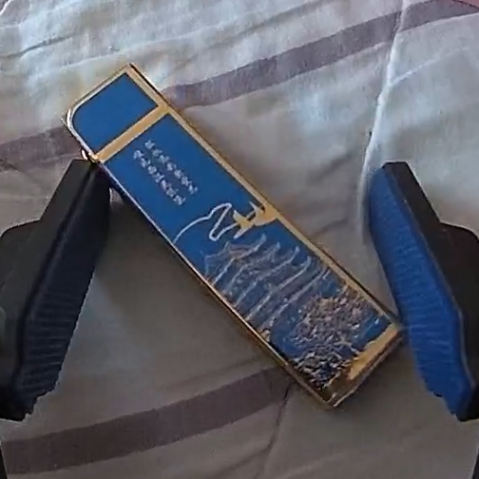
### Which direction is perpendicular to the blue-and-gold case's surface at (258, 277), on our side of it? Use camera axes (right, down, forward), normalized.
x=-0.03, y=-0.23, z=-0.97

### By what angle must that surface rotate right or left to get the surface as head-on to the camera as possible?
0 degrees

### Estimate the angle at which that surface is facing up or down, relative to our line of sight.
10 degrees up

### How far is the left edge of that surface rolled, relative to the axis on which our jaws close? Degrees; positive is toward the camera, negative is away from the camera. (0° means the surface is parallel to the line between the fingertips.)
-2

